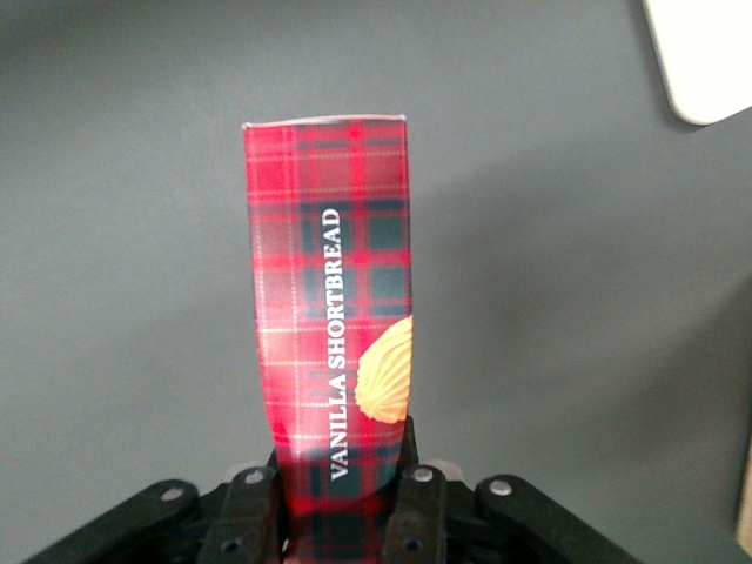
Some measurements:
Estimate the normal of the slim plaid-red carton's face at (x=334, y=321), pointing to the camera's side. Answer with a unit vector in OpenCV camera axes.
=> (-0.03, 0.09, -1.00)
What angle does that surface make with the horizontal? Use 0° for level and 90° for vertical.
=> 9°
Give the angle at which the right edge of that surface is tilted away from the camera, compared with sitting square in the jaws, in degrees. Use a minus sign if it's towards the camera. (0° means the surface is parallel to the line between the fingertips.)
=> -1
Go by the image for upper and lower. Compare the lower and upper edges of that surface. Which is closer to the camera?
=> The upper edge
